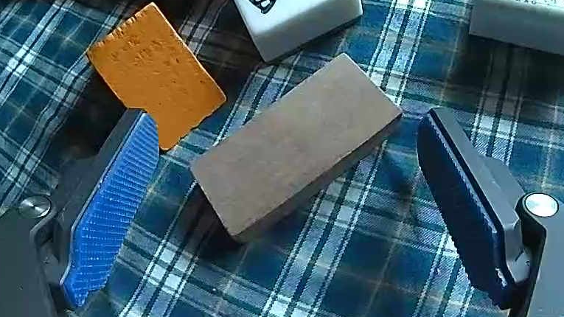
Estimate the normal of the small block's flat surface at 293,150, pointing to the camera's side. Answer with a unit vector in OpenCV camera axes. x=-0.21, y=-0.19, z=-0.96
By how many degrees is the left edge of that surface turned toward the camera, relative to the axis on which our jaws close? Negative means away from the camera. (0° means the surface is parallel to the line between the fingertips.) -11
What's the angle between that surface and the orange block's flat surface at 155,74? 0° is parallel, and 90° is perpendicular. 37°
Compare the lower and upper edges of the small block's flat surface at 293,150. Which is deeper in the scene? the upper edge
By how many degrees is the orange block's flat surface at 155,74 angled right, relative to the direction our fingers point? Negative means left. 20
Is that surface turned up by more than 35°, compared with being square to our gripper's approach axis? no
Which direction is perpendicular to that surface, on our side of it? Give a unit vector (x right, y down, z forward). x=0.30, y=0.19, z=-0.94
